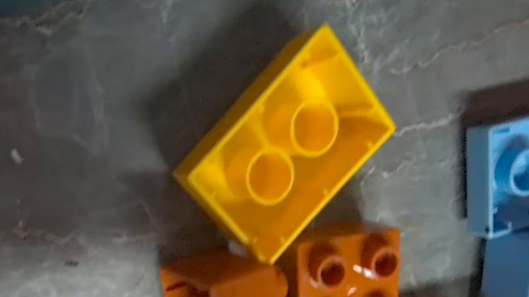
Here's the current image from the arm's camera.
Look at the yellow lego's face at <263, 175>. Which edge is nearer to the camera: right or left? left
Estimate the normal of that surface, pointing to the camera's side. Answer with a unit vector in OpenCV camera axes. x=0.39, y=-0.04, z=-0.92
